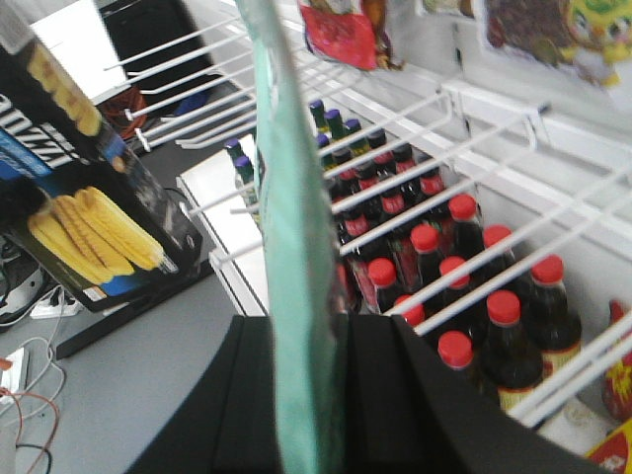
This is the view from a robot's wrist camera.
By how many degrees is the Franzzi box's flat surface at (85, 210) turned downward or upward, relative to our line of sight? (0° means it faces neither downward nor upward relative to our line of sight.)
35° down
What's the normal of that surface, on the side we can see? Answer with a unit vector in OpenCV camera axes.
x=0.06, y=0.60, z=-0.80
